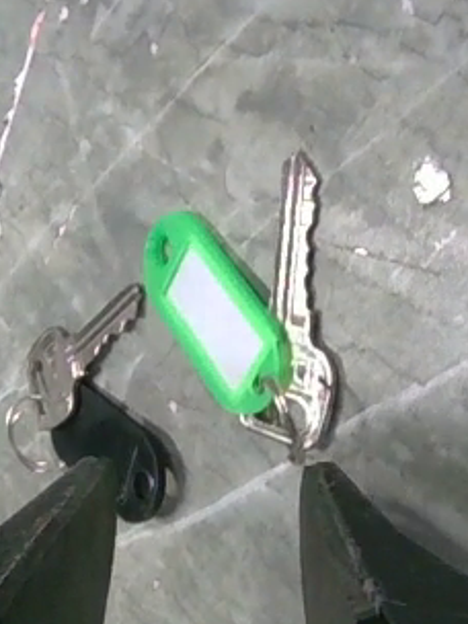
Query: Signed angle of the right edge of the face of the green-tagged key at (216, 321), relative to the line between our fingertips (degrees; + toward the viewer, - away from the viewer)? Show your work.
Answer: Normal (right, down, forward): [-0.73, 0.07, -0.68]
Line between the fingertips: [1.00, 0.00, -0.02]
Result: 46
